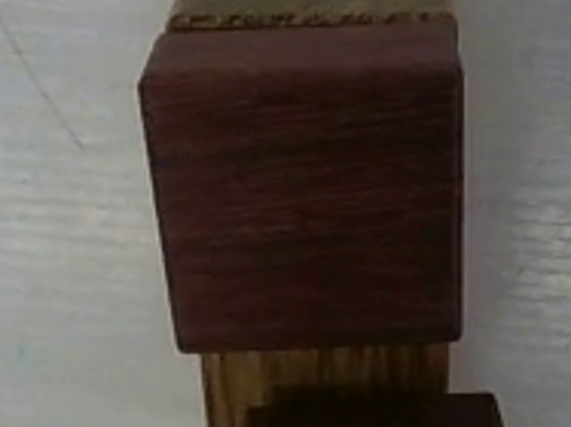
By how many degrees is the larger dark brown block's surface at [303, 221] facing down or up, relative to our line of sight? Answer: Down by 23°.
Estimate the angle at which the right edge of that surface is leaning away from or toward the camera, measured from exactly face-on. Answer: Toward by 4°.
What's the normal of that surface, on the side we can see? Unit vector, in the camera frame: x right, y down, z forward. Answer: x=-0.08, y=0.39, z=-0.92
